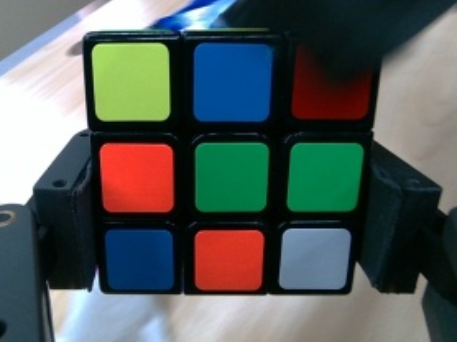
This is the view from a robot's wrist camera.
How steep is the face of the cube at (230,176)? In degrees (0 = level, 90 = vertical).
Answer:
61 degrees
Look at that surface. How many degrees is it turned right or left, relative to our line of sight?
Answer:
right by 2 degrees
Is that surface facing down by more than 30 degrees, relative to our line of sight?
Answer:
no
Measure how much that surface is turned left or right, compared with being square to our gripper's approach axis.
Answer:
left by 5 degrees
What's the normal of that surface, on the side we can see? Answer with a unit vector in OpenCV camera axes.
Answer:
[0.03, 0.31, -0.95]
